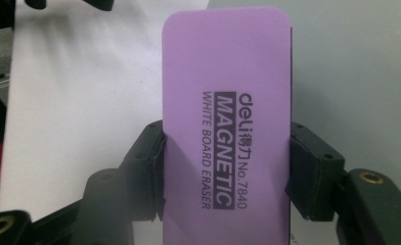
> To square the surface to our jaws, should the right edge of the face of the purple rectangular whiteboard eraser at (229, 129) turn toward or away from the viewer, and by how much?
turn it 7° away from the viewer
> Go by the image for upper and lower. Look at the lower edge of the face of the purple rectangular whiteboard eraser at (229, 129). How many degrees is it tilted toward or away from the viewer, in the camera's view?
4° away from the viewer
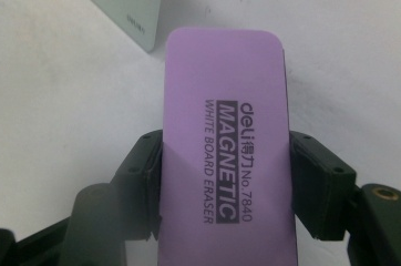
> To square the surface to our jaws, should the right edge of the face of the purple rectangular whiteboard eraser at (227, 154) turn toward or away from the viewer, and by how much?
0°
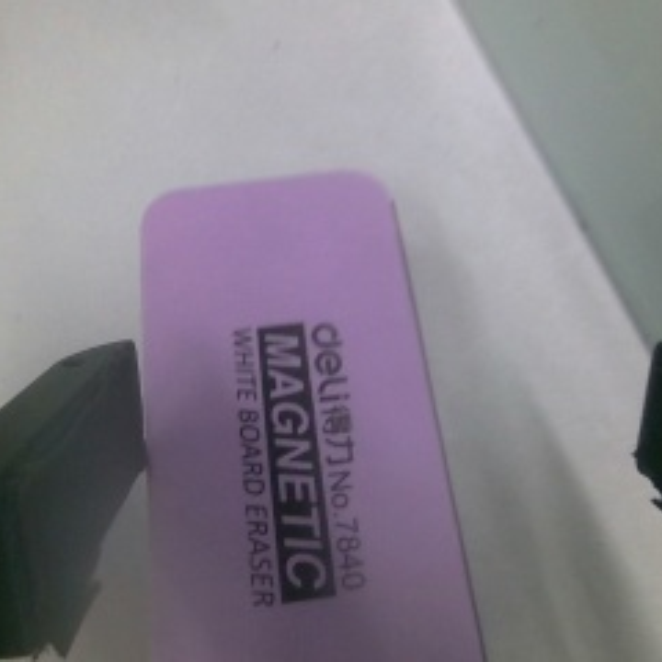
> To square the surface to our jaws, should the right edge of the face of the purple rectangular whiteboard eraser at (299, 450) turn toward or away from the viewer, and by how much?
turn it 3° away from the viewer
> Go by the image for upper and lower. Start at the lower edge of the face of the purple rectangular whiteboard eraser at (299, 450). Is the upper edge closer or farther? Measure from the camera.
farther
